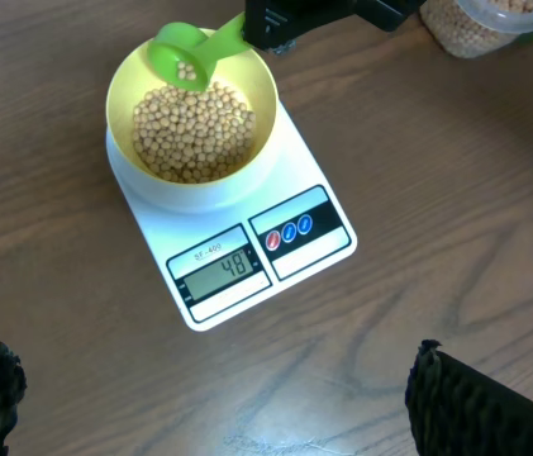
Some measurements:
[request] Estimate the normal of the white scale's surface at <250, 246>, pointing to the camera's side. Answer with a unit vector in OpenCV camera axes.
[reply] x=0.16, y=-0.13, z=-0.98
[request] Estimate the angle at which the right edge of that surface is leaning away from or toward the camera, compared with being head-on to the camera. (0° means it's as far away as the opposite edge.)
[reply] 7° away from the camera
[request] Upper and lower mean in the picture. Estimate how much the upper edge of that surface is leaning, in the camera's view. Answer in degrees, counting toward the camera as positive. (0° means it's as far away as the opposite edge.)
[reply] -5
